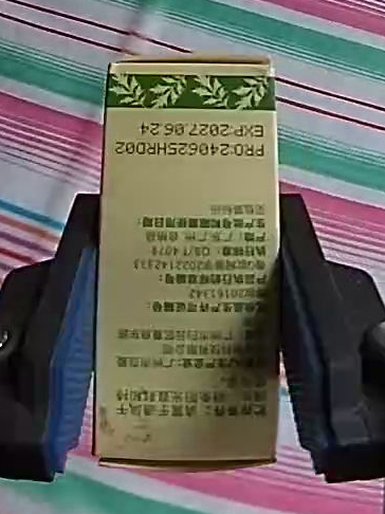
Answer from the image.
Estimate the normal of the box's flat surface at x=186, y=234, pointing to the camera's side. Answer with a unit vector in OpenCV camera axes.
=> [0.00, -0.10, -1.00]
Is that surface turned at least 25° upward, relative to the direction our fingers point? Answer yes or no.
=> Yes.
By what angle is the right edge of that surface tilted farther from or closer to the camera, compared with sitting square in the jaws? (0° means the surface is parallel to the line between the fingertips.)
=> Closer to the camera by 1°.
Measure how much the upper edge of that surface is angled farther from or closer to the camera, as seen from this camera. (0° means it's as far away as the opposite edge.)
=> Farther from the camera by 8°.
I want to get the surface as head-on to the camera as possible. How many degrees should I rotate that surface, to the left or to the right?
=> Turn it to the right by 1°.
